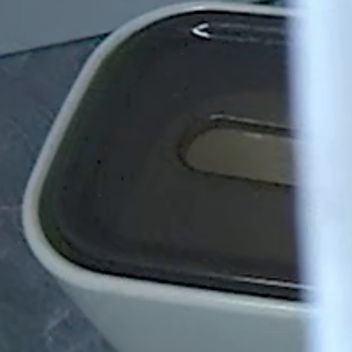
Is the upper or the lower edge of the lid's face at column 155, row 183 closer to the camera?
the lower edge
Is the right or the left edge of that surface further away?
the left edge
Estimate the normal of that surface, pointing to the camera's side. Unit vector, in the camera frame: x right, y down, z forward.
x=-0.31, y=-0.55, z=-0.77
